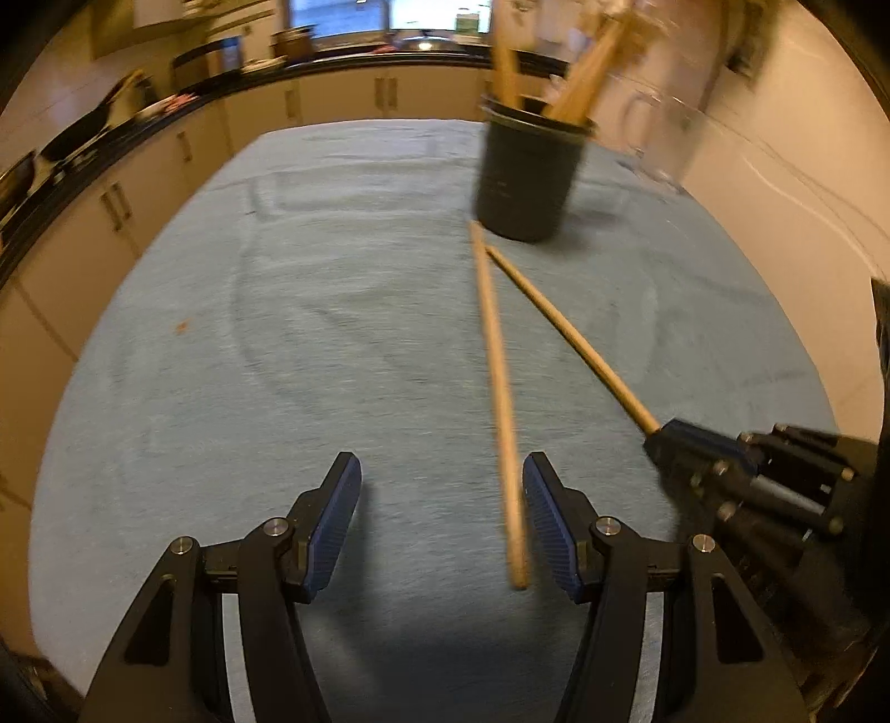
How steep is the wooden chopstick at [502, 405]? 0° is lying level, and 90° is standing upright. 1 degree.
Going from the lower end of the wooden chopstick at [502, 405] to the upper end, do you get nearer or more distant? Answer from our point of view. More distant.
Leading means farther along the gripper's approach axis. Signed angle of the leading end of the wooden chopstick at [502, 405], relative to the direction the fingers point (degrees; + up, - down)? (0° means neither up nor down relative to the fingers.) 41
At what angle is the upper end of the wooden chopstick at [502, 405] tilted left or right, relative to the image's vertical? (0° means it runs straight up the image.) 7 degrees left.
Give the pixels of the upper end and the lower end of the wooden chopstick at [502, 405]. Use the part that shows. [473, 221] and [519, 589]
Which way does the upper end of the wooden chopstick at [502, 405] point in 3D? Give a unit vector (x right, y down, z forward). [-0.03, -0.81, 0.58]
